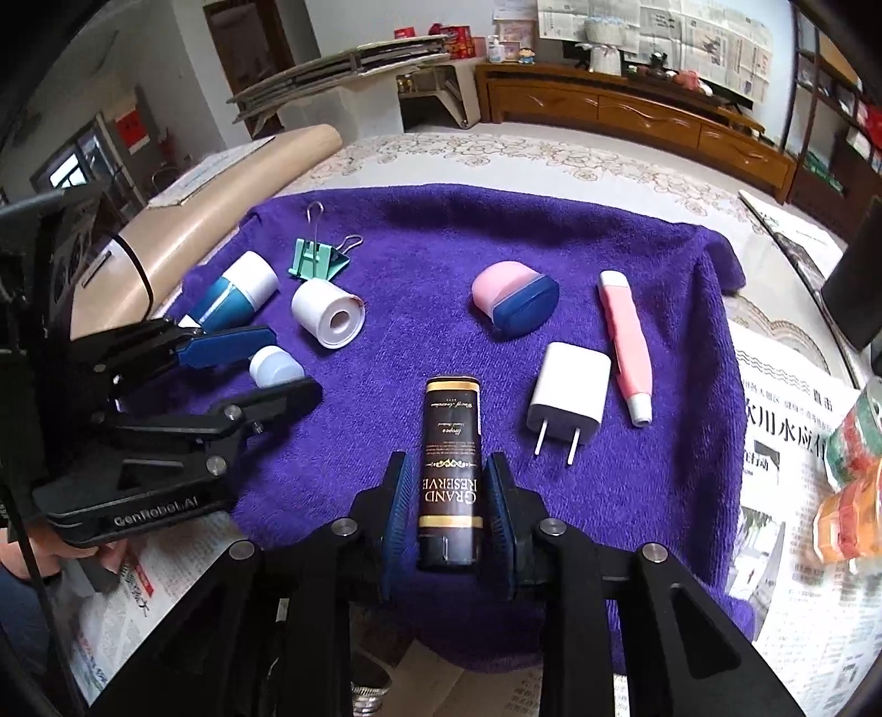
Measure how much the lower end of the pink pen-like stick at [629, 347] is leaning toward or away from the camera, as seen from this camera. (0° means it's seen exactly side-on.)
Toward by 35°.

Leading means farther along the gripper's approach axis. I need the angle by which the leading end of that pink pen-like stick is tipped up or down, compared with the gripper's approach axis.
Up by 46°.

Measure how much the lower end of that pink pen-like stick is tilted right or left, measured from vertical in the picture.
Right by 13°.

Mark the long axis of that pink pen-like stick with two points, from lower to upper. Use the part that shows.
[643, 426] and [608, 270]

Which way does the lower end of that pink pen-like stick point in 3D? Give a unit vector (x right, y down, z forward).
x=-0.11, y=0.84, z=-0.54

